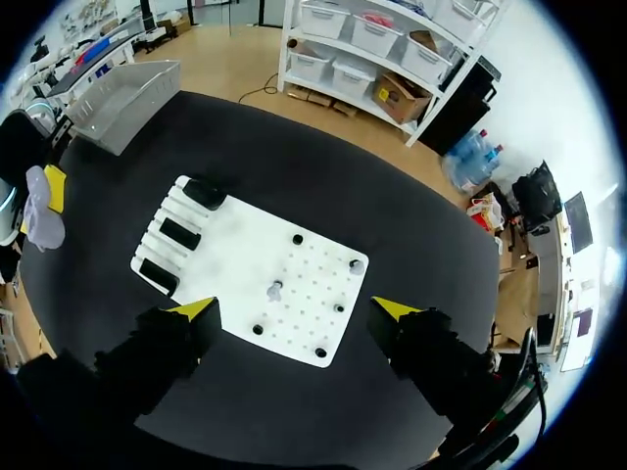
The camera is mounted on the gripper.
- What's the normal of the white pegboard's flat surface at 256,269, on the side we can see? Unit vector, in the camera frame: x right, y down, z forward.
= (0.20, -0.29, -0.94)
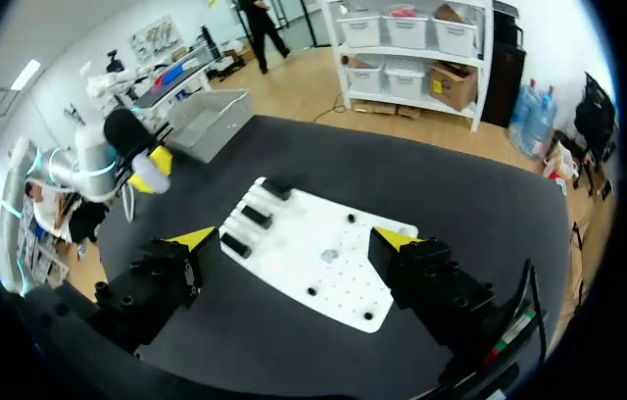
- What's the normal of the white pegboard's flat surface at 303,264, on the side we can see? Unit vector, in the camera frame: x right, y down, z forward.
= (-0.22, -0.53, -0.82)
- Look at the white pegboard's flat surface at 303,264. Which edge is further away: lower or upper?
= upper
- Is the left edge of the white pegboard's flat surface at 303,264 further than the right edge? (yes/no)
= yes
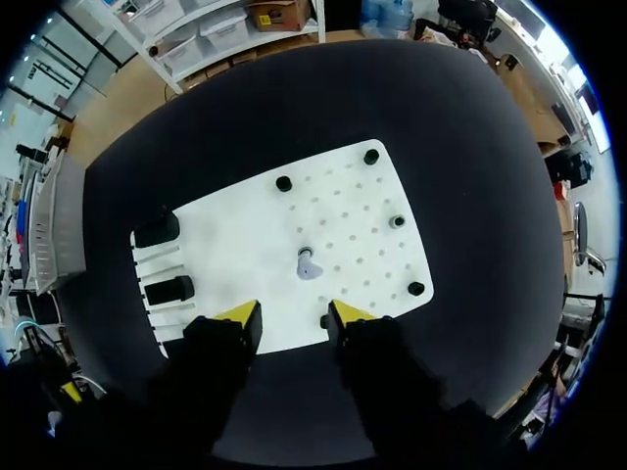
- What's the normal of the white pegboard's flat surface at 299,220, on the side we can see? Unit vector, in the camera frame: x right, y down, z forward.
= (-0.04, -0.07, -1.00)
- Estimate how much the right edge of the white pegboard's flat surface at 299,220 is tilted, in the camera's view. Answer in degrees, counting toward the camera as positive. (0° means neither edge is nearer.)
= 6
